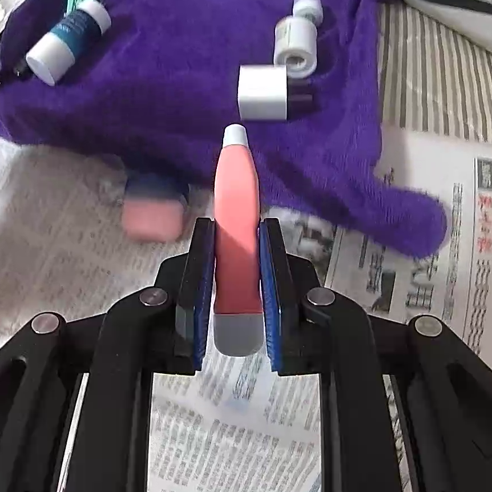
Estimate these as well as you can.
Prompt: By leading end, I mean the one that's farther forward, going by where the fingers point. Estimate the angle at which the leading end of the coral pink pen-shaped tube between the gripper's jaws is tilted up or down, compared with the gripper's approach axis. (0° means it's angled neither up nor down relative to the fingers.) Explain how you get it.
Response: Ends: upper (x=235, y=125); lower (x=239, y=356)
Axis, lower to upper (right, down, forward): [-0.02, -0.98, 0.20]
Fingers: [-0.03, -0.53, 0.85]
Result: up by 46 degrees

